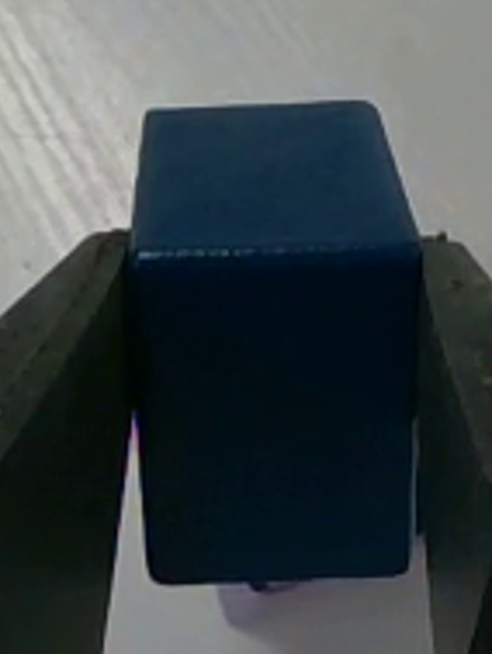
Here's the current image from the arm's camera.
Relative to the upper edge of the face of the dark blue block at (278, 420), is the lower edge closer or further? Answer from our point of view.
Further.
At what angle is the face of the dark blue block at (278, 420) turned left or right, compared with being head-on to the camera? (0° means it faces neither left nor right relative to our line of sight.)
Right by 2°.
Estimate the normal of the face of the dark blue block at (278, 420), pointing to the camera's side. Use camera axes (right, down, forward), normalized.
(0.01, 0.54, -0.84)
